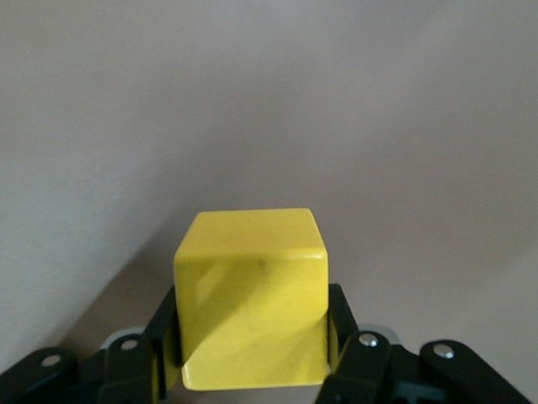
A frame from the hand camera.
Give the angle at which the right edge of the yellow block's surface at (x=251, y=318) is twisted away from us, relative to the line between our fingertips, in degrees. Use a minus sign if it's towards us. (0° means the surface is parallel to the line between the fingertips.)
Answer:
2
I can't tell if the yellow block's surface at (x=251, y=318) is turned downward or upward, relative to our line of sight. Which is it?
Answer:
Downward.
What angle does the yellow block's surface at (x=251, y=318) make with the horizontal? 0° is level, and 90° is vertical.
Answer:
13°.
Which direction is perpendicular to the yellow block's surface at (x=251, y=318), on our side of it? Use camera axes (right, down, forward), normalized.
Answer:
[0.01, 0.19, -0.98]
